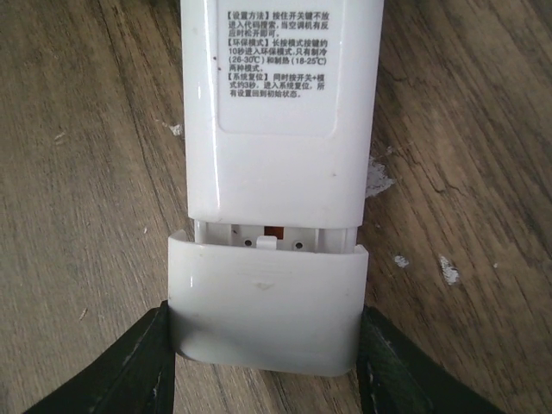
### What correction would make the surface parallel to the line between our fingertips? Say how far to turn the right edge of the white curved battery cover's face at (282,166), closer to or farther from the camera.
Turn it farther from the camera by 3°.

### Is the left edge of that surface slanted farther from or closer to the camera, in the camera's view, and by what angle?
Farther by 2°.

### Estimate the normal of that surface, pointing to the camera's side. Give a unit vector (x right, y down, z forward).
x=-0.06, y=0.11, z=-0.99

